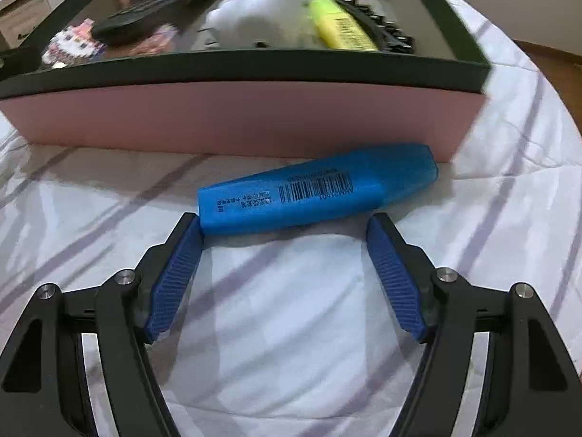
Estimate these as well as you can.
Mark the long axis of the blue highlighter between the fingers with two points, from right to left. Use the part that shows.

(434, 157) and (198, 217)

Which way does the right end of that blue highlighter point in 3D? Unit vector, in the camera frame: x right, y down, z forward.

(0.97, -0.23, 0.03)

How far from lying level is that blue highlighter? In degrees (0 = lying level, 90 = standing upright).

2°.

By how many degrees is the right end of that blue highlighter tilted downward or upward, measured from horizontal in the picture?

Up by 14°.

